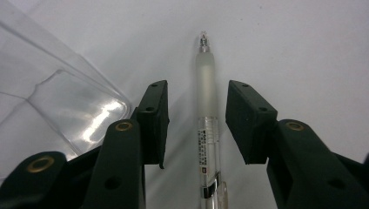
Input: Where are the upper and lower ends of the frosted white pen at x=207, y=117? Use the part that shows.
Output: x=203, y=32 and x=211, y=208
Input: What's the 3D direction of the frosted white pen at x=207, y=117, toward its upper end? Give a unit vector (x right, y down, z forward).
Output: [-0.02, -0.97, 0.24]
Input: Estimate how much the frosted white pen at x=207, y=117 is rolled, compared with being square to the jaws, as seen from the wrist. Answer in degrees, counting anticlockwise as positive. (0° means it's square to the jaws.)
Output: 1
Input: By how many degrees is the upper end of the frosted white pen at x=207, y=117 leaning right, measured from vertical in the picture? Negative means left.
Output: -3
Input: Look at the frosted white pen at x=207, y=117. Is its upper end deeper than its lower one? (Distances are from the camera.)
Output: yes
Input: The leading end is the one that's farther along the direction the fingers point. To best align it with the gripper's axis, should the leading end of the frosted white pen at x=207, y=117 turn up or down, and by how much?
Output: turn it 59 degrees down
